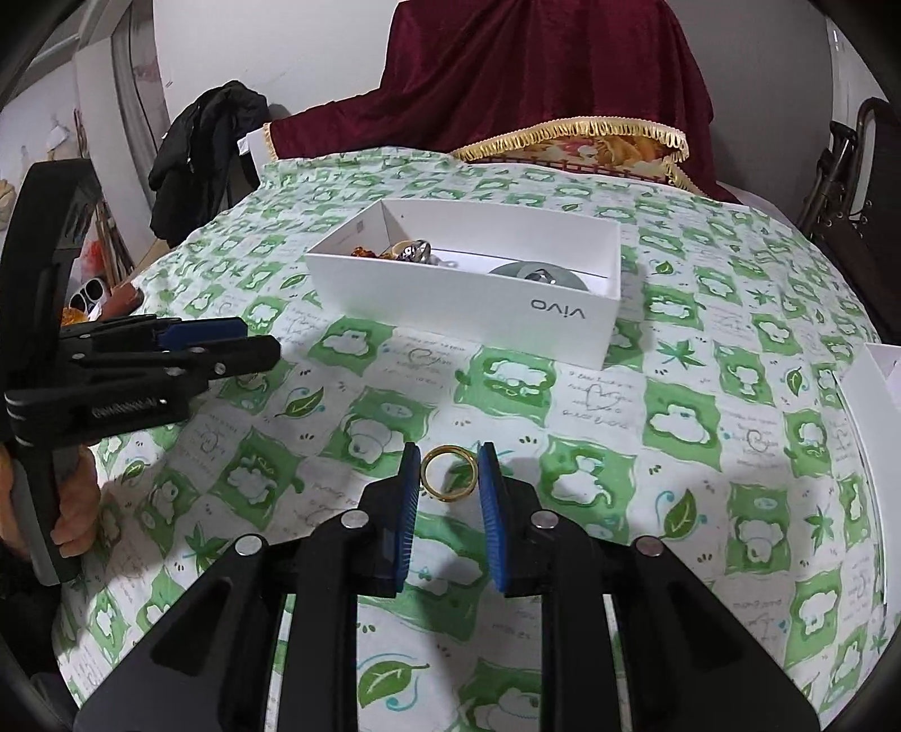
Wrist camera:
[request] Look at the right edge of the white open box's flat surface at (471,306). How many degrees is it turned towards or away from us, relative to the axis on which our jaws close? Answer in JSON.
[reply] {"direction": "towards", "degrees": 24}
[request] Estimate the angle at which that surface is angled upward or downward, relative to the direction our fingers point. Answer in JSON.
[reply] {"direction": "down", "degrees": 33}
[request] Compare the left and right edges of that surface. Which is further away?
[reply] Left
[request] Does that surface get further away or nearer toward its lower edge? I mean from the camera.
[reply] Further away
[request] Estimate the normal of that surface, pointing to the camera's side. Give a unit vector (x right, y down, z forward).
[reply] x=-0.39, y=0.67, z=-0.63
